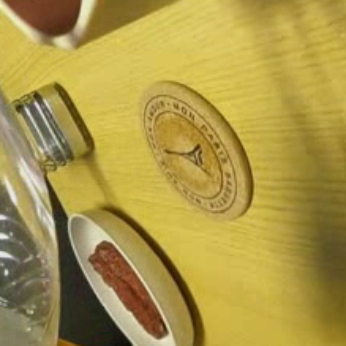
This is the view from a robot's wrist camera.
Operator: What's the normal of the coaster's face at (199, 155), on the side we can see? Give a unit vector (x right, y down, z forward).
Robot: [-0.77, 0.49, -0.41]
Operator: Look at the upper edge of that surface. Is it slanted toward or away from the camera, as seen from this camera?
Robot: toward the camera
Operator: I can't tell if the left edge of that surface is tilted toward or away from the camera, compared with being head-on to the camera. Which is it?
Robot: away from the camera
